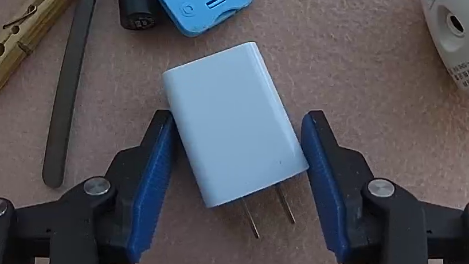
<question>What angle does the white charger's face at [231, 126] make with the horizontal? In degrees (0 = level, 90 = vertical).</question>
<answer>4°.</answer>
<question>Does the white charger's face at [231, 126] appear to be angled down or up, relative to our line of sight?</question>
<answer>Up.</answer>
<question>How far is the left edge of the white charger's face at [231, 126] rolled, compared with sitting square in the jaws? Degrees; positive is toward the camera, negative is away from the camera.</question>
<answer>0</answer>
